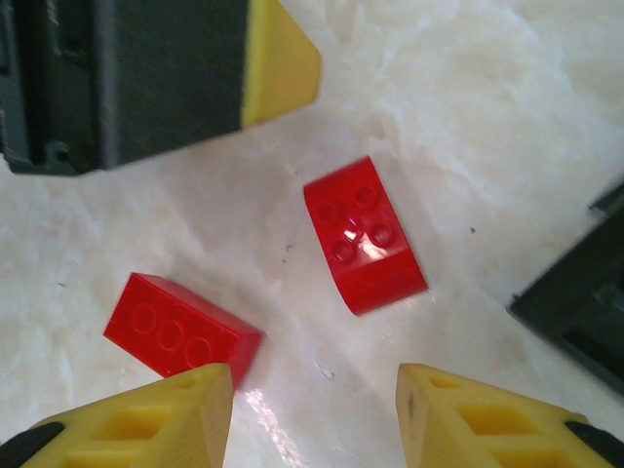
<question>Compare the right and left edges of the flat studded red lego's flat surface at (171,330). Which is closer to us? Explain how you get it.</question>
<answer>Normal (right, down, forward): [-0.30, -0.18, -0.94]
Result: Right.</answer>
